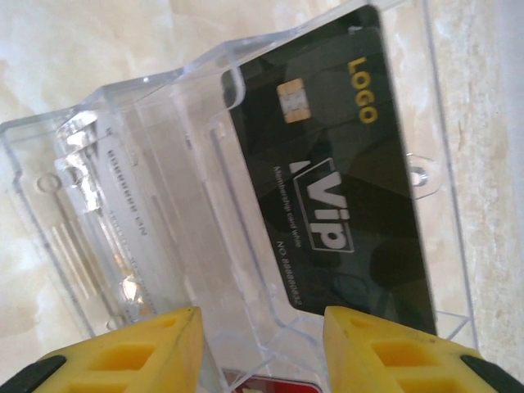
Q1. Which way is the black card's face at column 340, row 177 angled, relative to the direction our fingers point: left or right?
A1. left

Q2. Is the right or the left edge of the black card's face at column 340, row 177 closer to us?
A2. right

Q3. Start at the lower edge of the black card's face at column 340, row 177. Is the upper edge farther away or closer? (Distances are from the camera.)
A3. closer

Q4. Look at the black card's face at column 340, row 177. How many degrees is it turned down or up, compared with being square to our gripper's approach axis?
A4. down by 3°

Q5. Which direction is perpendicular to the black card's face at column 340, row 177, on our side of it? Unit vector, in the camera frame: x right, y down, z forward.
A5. (-0.62, 0.38, -0.69)

